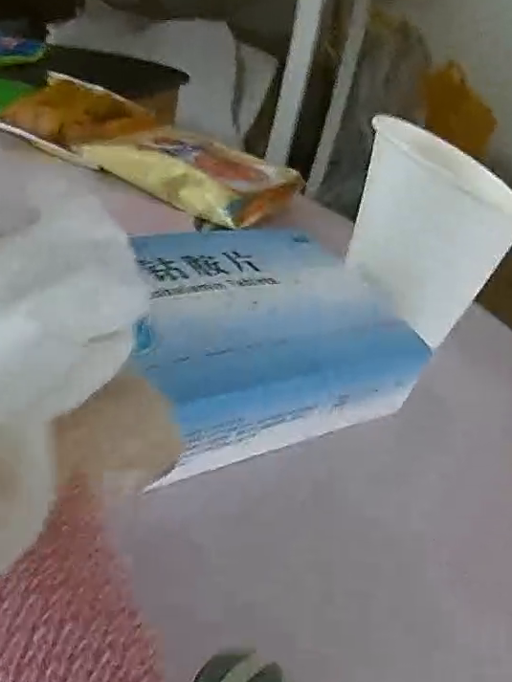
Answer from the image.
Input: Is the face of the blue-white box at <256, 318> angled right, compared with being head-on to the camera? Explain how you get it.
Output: Normal (right, down, forward): x=0.39, y=-0.72, z=-0.58
Result: yes
